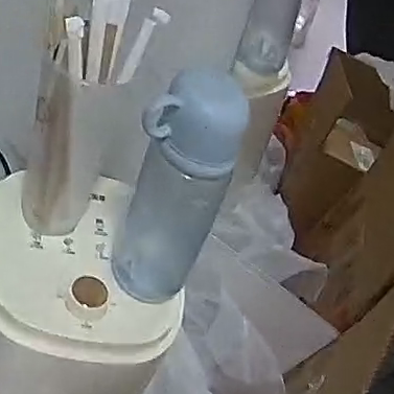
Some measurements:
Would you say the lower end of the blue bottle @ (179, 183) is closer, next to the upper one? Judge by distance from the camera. no
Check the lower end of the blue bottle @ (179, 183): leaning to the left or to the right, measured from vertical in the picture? to the left
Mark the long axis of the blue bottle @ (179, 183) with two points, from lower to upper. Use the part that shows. (139, 298) and (212, 66)
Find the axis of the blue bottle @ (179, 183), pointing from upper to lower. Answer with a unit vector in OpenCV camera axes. (-0.29, 0.72, 0.63)
